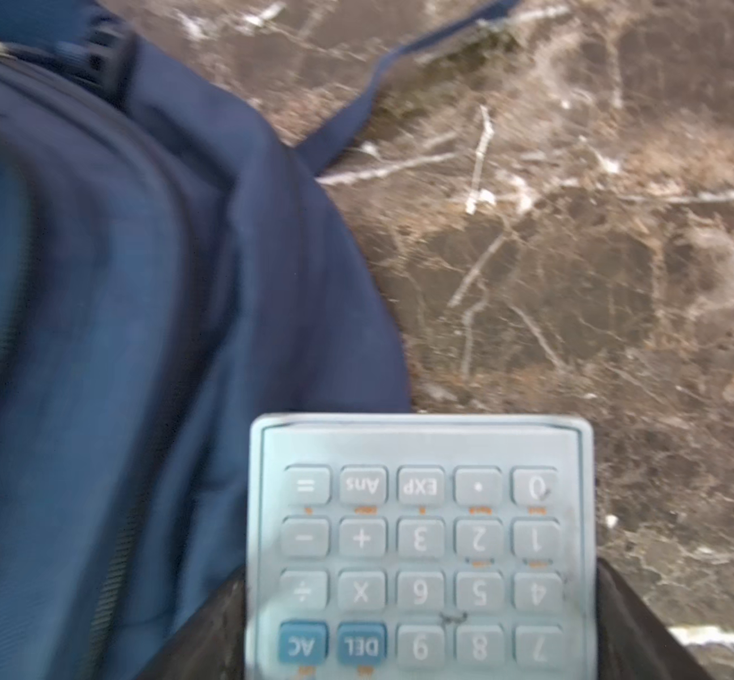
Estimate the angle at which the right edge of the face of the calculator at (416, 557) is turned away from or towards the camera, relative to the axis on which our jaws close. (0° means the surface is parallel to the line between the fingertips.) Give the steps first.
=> Normal (right, down, forward): x=-0.13, y=-0.16, z=-0.98
Line between the fingertips: x=0.99, y=0.00, z=-0.11
Result: 1 deg towards
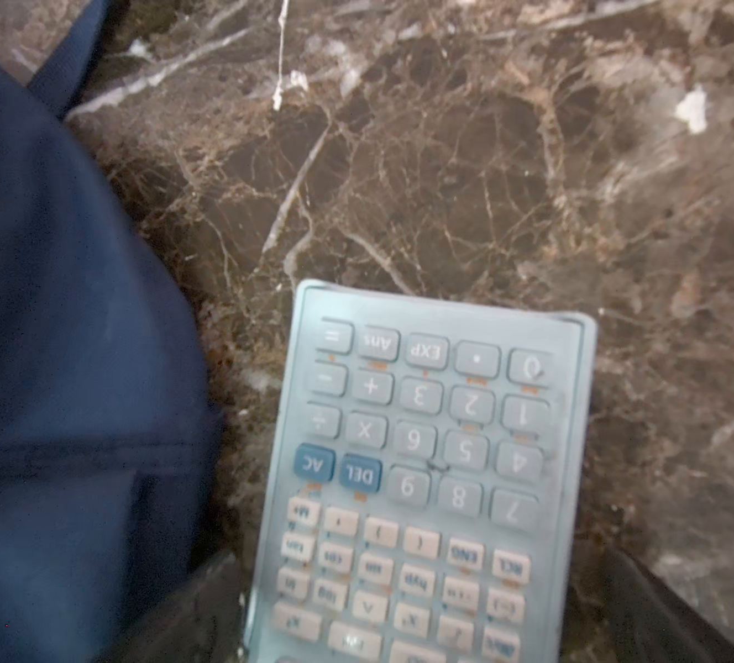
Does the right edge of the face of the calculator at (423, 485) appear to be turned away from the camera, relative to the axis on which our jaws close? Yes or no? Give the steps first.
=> Normal (right, down, forward): x=-0.29, y=-0.05, z=-0.96
Line between the fingertips: x=0.99, y=0.00, z=-0.12
Result: No
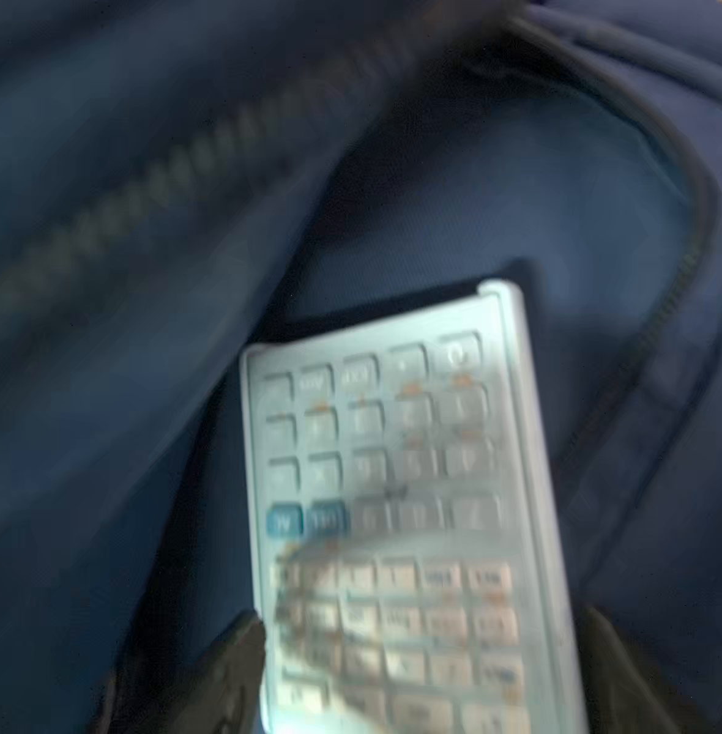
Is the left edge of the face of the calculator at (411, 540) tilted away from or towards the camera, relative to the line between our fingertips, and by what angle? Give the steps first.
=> Normal (right, down, forward): x=-0.45, y=-0.07, z=-0.89
Line between the fingertips: x=0.99, y=0.00, z=-0.13
Result: 20 deg away
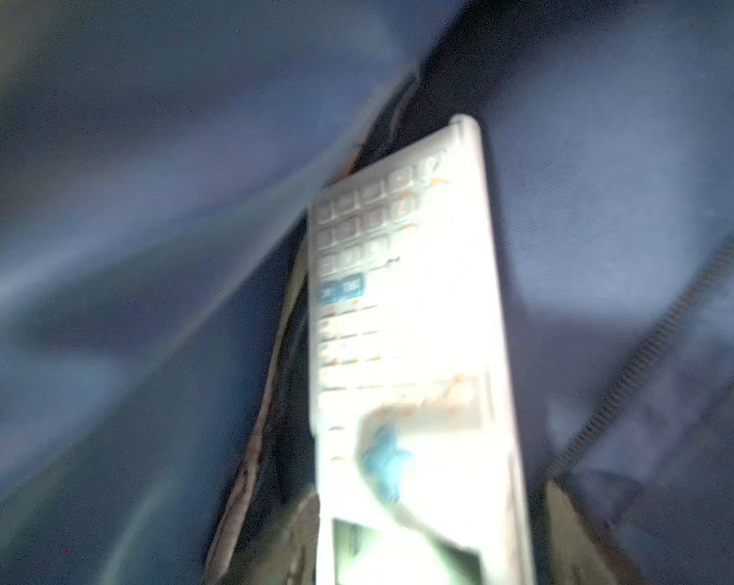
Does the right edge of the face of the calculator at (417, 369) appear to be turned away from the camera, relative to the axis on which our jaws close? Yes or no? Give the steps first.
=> Normal (right, down, forward): x=-0.61, y=-0.10, z=-0.79
Line between the fingertips: x=0.98, y=0.00, z=-0.17
Result: No
